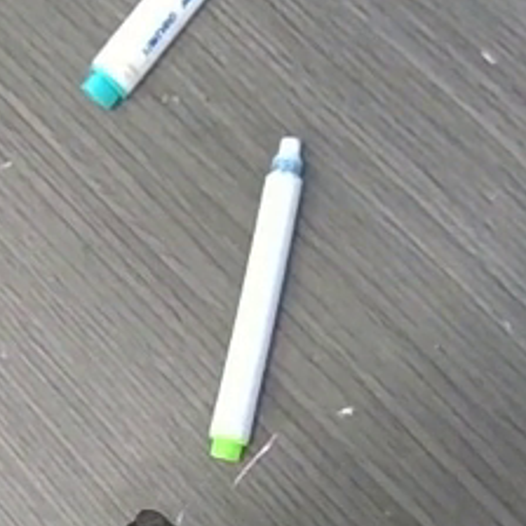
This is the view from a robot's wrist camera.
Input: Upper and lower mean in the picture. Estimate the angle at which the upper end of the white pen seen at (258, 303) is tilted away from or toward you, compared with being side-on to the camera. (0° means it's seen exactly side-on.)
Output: Away by 7°.
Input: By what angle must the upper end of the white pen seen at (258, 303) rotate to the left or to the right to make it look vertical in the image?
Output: Turn it left by 12°.
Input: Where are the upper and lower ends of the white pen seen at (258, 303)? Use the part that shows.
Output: (292, 139) and (226, 461)
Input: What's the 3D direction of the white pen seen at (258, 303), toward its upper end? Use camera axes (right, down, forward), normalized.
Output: [0.18, -0.97, 0.16]
